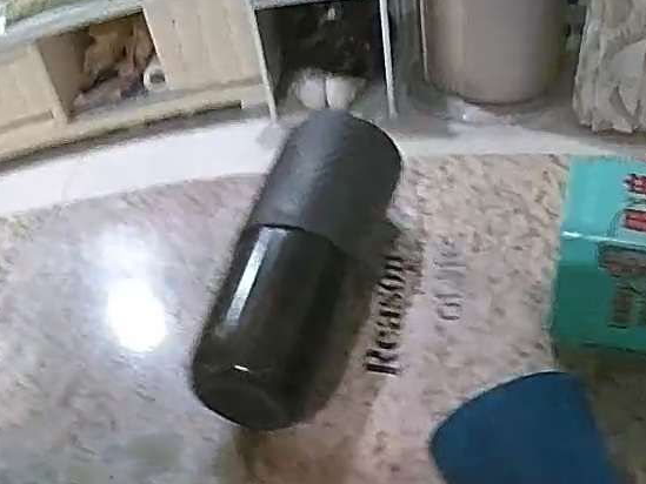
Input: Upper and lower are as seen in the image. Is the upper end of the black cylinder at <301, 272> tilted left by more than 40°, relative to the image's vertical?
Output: no
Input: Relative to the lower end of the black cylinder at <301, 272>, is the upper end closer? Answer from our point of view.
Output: no
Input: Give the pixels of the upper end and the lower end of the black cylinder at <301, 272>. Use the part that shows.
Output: <356, 117> and <255, 430>
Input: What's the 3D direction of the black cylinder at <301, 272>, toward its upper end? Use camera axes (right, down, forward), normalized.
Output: [0.25, -0.82, 0.51]
